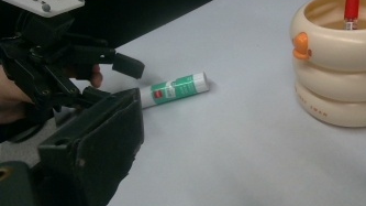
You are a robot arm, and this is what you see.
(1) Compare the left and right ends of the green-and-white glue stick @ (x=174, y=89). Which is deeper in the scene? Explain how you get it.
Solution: Ends: left (x=139, y=100); right (x=207, y=80)
Axis, right to left (right, down, forward): (-0.93, 0.28, 0.24)
Result: the left end
